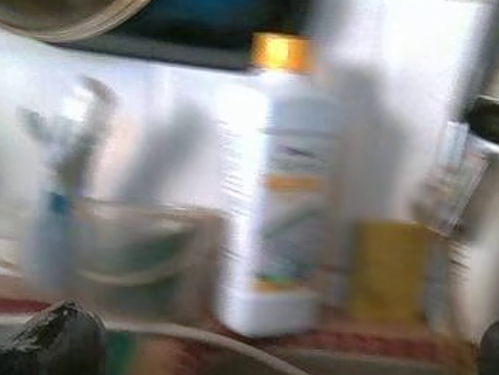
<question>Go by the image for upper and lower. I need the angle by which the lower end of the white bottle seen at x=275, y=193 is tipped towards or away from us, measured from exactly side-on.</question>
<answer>away from us by 4 degrees</answer>
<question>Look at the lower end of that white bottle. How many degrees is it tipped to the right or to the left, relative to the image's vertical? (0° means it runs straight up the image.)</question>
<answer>to the left by 2 degrees</answer>
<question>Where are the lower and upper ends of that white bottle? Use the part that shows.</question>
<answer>x=270, y=338 and x=280, y=34</answer>
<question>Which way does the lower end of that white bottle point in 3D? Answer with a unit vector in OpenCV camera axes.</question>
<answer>[-0.02, 1.00, 0.05]</answer>
